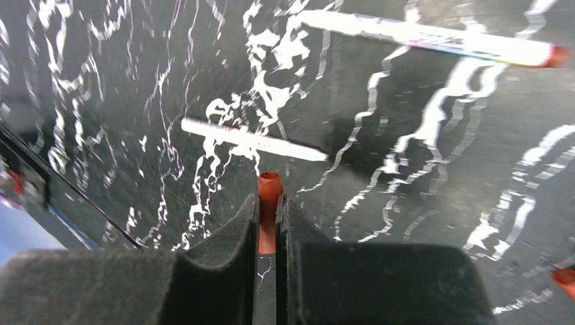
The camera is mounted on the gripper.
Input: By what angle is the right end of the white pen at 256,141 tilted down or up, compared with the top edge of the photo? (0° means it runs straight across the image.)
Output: Down by 14°.
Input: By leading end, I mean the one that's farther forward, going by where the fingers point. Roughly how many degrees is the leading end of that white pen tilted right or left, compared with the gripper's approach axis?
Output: Left by 63°.
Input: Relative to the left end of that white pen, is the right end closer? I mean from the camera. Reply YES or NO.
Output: YES
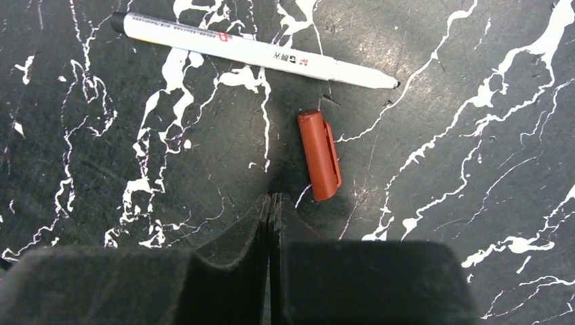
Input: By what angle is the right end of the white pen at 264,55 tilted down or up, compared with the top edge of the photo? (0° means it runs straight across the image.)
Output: Down by 13°.
